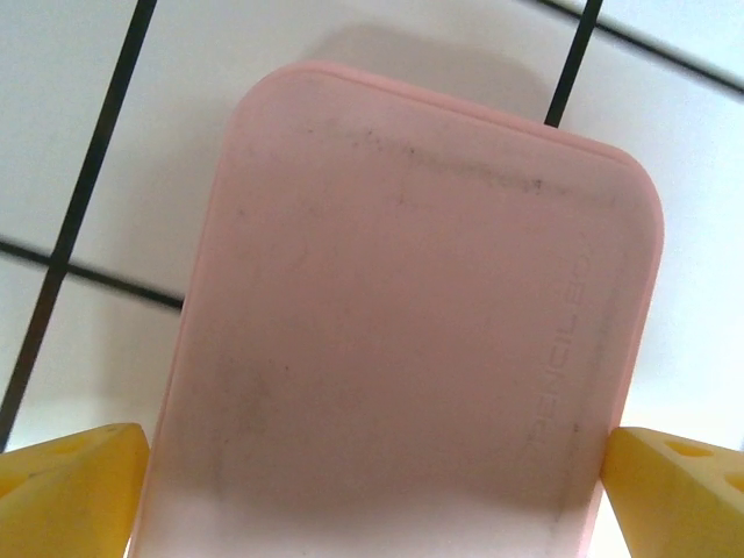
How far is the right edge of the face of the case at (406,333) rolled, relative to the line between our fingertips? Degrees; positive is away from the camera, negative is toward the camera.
5
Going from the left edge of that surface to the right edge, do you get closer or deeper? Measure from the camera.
Deeper.
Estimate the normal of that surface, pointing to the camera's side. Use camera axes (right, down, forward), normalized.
[0.08, 0.06, -0.99]
